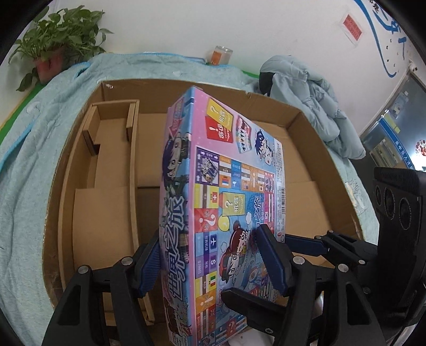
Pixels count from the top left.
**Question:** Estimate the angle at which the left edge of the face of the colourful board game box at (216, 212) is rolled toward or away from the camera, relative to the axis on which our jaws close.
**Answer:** 44 deg toward the camera

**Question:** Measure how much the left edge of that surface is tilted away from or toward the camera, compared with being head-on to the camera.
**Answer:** 46 deg toward the camera

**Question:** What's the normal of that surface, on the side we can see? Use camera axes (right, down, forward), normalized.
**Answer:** [0.70, -0.11, -0.71]

